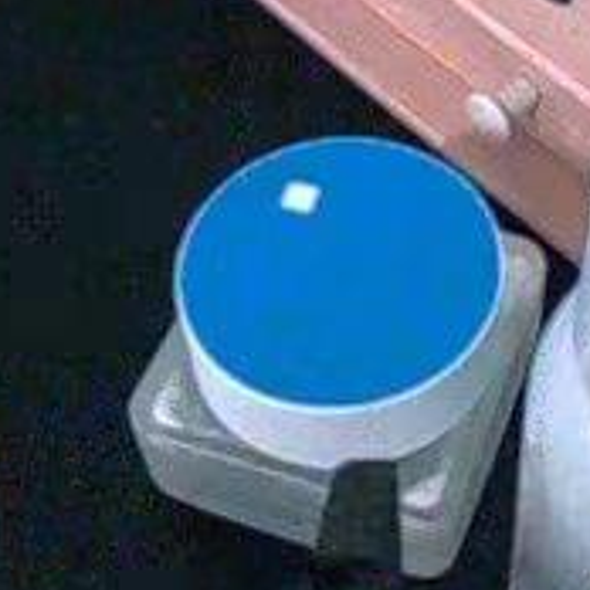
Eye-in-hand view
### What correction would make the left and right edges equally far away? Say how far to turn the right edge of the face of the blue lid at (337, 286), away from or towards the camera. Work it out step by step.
Normal (right, down, forward): (-0.09, -0.53, -0.84)
Result: turn it 4° away from the camera

